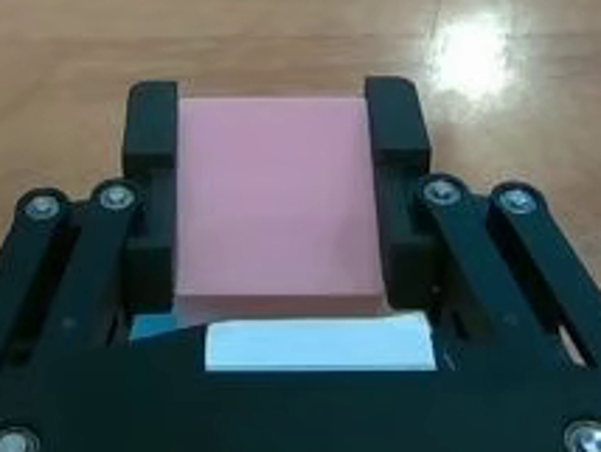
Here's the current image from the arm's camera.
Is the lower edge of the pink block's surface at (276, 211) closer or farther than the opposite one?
Closer.
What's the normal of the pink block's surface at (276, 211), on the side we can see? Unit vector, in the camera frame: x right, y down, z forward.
(0.00, -0.44, -0.90)
